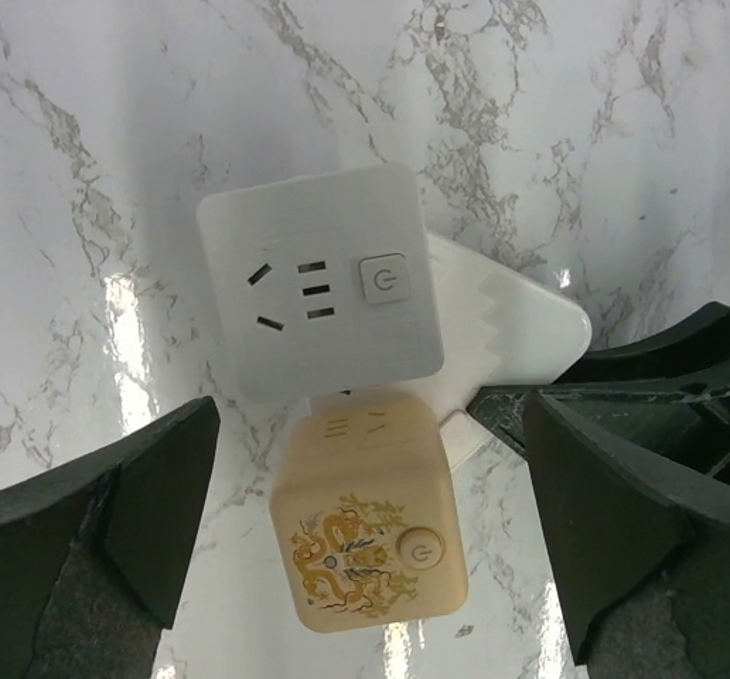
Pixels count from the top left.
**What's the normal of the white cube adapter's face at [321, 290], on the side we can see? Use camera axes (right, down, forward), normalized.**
(0.01, 0.24, -0.97)

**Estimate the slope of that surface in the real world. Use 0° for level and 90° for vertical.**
15 deg

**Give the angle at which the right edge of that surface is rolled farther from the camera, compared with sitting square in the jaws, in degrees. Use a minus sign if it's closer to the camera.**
2

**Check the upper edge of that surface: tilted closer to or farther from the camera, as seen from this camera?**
Closer

